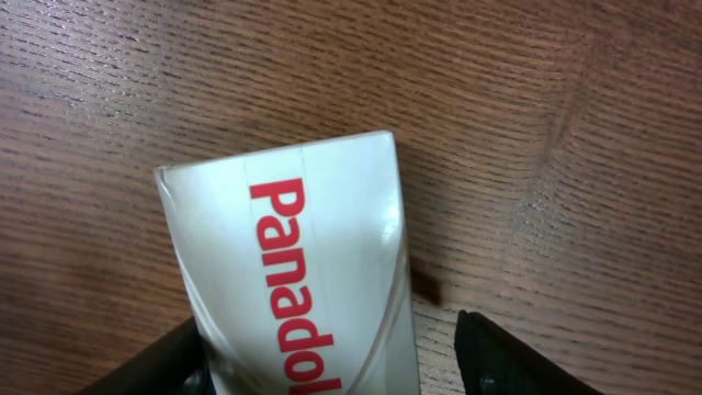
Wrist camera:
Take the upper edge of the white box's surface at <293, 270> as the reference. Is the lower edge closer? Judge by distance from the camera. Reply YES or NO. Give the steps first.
Normal (right, down, forward): [0.03, 0.14, -0.99]
Result: NO
